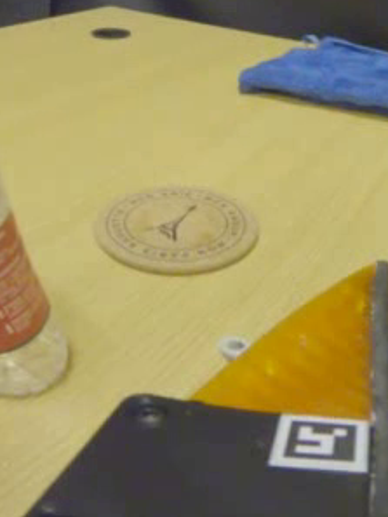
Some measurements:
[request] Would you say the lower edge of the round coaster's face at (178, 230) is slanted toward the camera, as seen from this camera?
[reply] Yes.
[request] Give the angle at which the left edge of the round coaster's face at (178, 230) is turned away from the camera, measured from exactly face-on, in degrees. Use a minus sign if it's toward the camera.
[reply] 8
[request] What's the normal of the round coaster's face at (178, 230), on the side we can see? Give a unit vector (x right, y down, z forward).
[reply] x=-0.08, y=-0.77, z=-0.63
